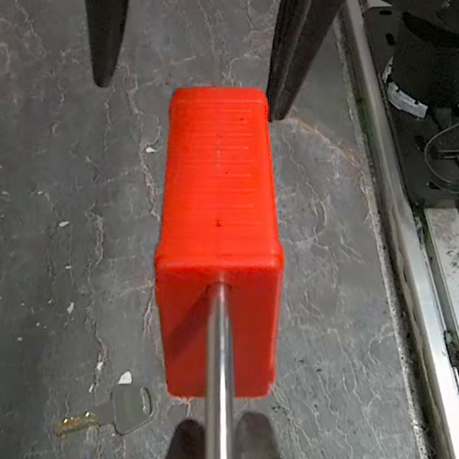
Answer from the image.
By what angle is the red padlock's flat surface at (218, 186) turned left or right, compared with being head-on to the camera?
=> 1° left.
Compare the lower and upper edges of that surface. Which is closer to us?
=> Lower.
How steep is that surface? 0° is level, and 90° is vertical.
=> 8°.
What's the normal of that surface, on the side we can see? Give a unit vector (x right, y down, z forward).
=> x=0.00, y=-0.69, z=-0.73
